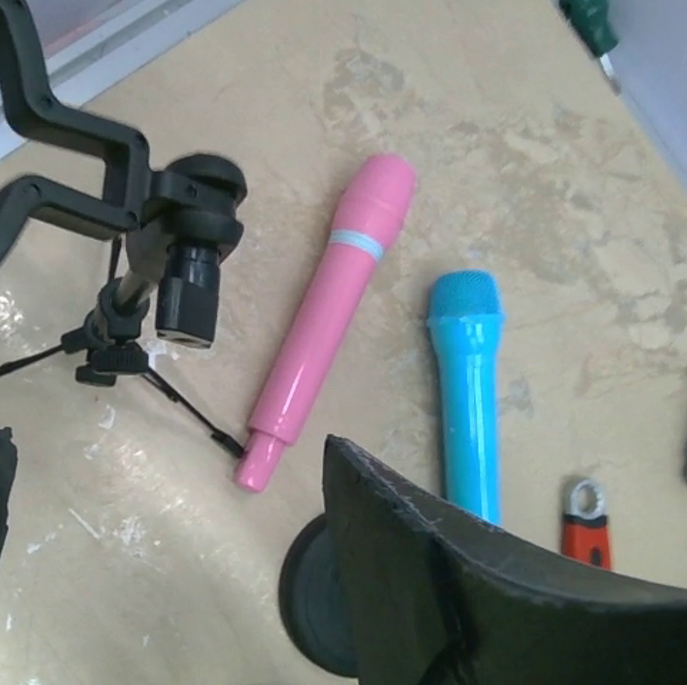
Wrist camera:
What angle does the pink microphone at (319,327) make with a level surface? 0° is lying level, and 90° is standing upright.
4°
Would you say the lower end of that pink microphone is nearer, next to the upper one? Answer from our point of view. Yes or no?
yes
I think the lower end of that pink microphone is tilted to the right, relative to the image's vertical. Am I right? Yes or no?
no
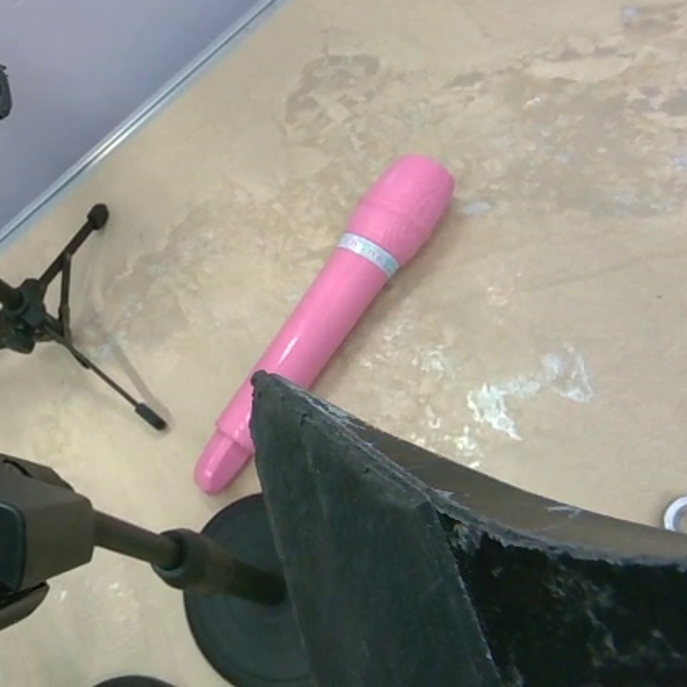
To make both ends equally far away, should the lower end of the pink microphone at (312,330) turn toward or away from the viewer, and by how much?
turn it 7° away from the viewer
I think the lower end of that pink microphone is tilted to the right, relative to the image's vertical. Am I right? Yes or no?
no
